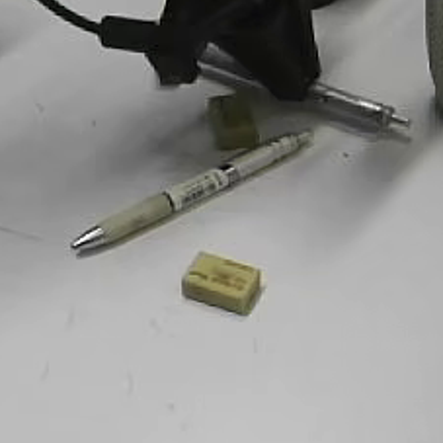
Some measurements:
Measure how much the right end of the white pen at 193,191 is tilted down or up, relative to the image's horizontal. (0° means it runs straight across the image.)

26° up.

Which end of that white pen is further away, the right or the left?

The right end.

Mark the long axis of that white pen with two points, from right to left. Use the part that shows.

312,133 and 72,250

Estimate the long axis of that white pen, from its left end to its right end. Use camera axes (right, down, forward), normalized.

[0.82, -0.42, 0.40]

